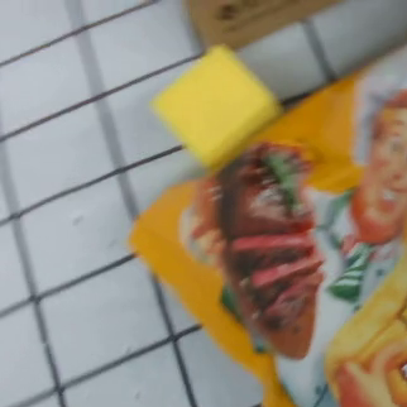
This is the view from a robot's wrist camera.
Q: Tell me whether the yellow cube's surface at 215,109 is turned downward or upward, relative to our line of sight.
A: Up.
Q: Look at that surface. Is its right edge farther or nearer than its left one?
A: Nearer.
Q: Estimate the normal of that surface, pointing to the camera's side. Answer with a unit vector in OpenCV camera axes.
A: x=-0.36, y=-0.44, z=-0.82
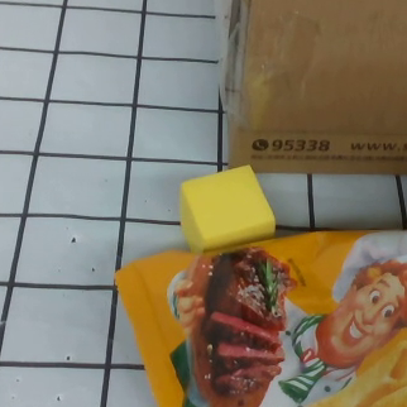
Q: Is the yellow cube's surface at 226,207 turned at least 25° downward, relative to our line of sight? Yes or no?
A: No.
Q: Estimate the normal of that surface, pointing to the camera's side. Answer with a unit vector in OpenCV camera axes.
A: x=0.02, y=-0.61, z=-0.79
